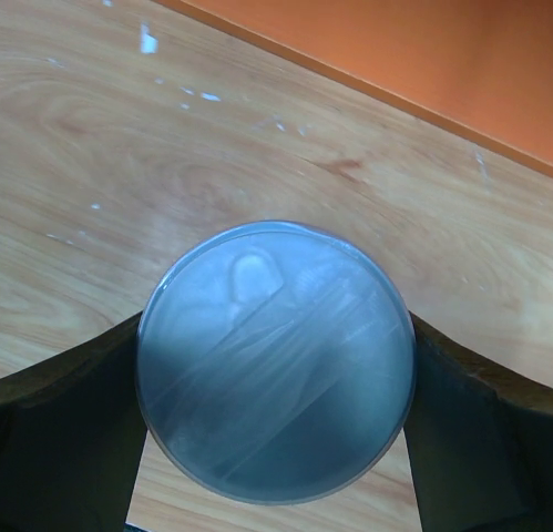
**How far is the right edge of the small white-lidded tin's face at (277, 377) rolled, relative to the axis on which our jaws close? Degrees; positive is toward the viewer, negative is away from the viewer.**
1

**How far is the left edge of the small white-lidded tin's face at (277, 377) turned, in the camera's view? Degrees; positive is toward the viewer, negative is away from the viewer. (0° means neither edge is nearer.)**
-3

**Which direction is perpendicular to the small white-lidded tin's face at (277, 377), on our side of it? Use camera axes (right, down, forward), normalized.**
[-0.06, -0.12, -0.99]

